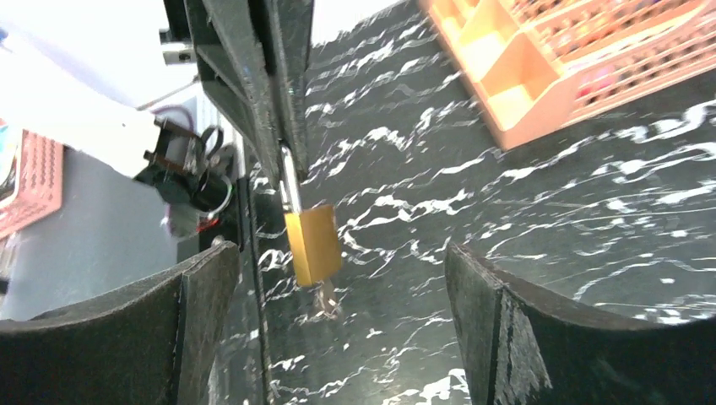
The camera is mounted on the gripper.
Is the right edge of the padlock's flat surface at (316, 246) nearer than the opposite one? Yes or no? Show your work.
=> Normal (right, down, forward): x=0.71, y=-0.20, z=-0.68
Result: no
